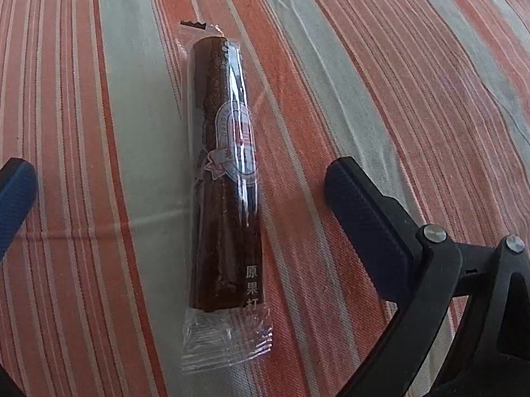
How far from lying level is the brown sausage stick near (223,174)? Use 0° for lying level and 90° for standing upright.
3 degrees.
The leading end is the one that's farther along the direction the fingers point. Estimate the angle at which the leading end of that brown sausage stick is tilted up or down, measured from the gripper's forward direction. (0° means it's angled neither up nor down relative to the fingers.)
42 degrees up.
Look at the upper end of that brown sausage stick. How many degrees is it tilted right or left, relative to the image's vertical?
3 degrees left.
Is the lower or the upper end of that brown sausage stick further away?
Upper.
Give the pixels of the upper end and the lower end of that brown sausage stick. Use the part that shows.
(214,36) and (227,311)
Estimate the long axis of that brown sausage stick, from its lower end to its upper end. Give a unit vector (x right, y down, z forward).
x=-0.09, y=-0.98, z=0.15
